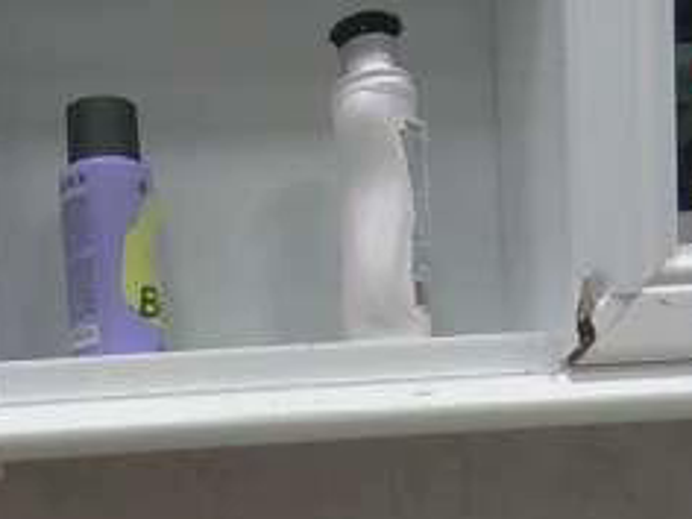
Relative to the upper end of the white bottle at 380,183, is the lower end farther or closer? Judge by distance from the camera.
Closer.
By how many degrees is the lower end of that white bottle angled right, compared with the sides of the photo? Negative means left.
3
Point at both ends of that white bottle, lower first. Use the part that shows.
388,339 and 371,11
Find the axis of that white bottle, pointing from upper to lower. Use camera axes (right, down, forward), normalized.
(0.07, 0.95, -0.30)
